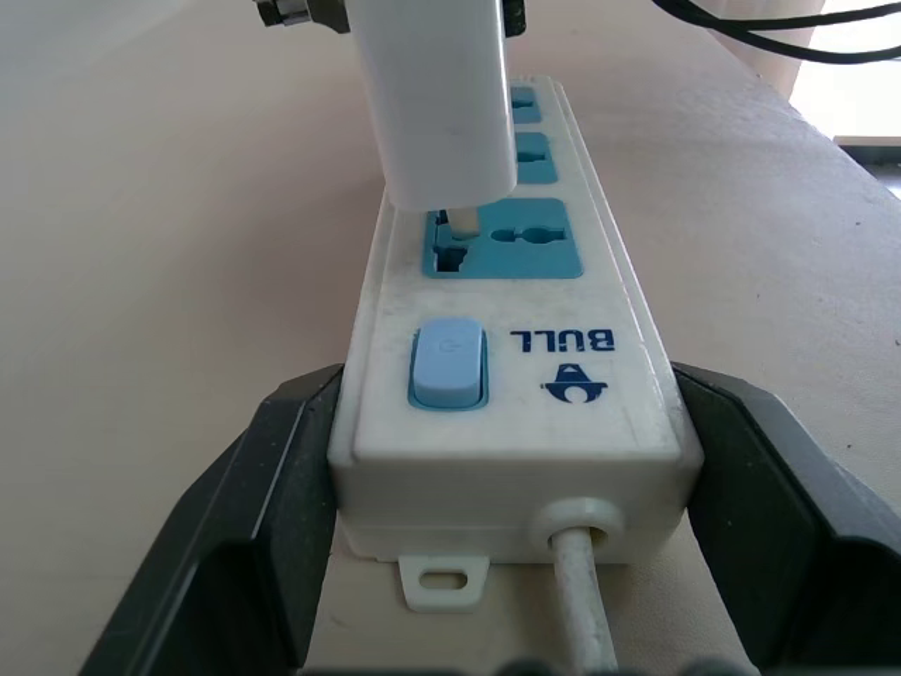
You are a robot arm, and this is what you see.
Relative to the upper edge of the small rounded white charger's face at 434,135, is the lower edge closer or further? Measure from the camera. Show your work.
Normal (right, down, forward): (0.07, 0.85, -0.53)
Result: further
